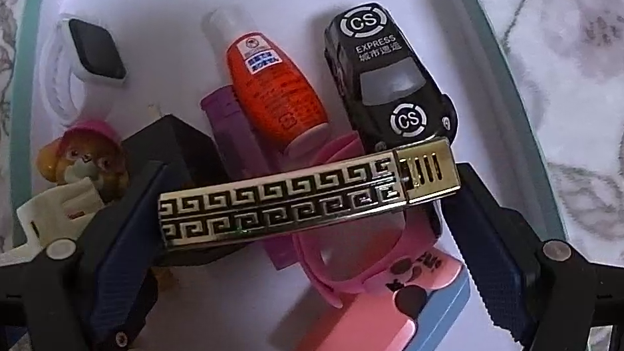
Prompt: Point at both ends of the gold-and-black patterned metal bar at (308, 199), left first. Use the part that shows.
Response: (159, 226) and (455, 160)

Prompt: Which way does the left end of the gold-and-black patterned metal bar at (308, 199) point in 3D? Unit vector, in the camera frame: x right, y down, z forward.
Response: [-0.97, 0.22, -0.04]

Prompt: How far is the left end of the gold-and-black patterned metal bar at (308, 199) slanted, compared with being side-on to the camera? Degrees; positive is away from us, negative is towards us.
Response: -1

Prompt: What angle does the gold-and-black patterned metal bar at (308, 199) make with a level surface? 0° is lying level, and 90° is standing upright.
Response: 11°

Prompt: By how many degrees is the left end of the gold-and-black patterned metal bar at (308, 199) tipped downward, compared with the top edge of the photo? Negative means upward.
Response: 12

